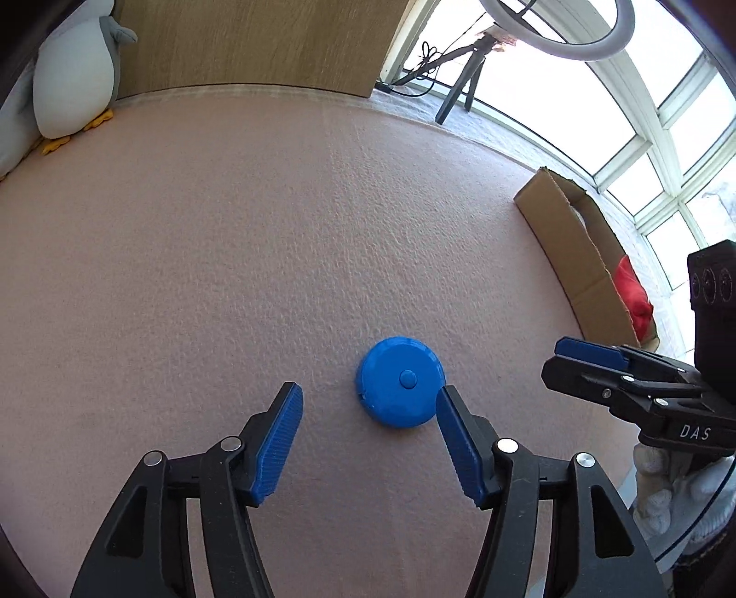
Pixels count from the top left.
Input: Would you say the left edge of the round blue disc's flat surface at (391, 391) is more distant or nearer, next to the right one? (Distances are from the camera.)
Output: Nearer
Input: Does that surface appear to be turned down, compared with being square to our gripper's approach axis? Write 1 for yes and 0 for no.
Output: 0
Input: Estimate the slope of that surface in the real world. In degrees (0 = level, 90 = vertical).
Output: 6 degrees
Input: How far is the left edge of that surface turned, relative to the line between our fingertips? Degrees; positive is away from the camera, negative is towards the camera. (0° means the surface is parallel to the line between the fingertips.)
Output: -14
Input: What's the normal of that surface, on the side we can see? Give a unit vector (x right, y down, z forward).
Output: x=0.26, y=-0.41, z=-0.87
